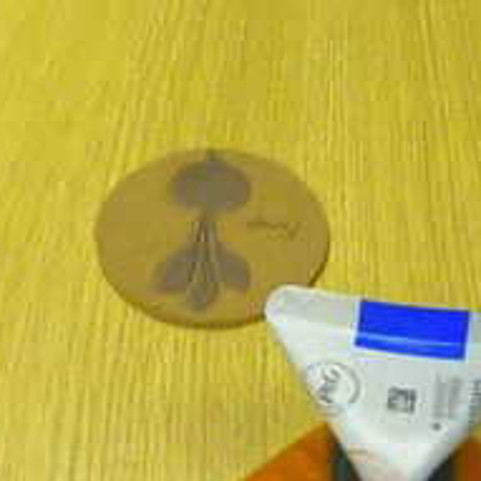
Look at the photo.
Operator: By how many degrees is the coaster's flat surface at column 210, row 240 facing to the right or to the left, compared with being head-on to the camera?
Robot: 3° left.
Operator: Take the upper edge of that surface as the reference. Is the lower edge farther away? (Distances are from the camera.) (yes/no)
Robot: No.
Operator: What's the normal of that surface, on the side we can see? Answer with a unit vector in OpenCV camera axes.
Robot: (-0.02, -0.59, -0.81)
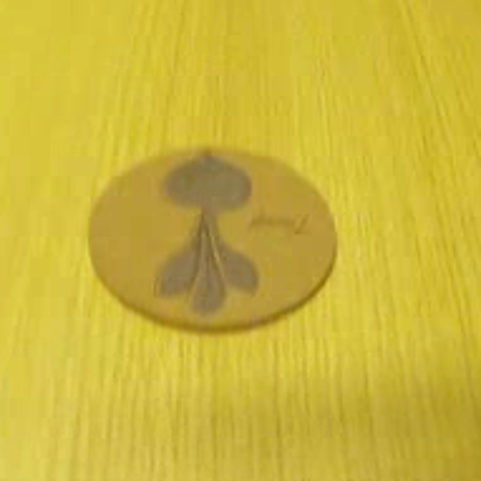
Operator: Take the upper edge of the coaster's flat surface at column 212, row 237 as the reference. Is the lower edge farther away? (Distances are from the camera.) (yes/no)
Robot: No.
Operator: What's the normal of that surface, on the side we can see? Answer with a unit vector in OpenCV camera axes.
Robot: (0.04, -0.65, -0.76)
